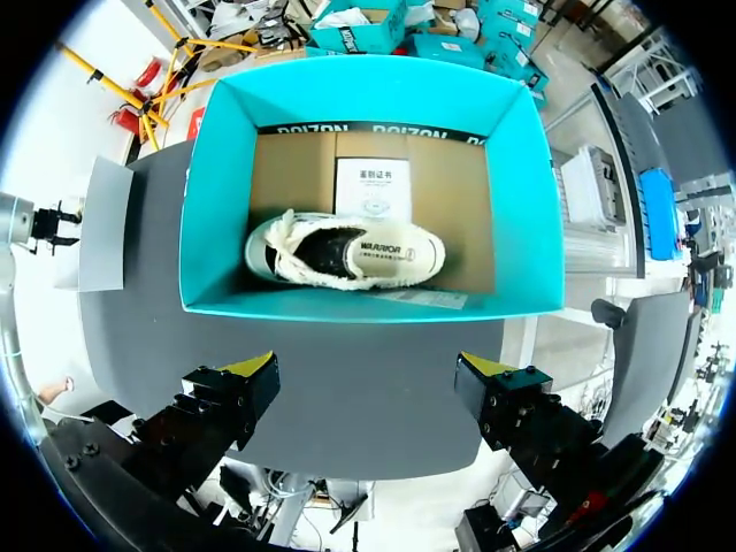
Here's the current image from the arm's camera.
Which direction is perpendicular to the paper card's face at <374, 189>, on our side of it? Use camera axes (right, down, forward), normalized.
x=-0.02, y=0.04, z=-1.00
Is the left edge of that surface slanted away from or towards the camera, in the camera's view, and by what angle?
0 deg.
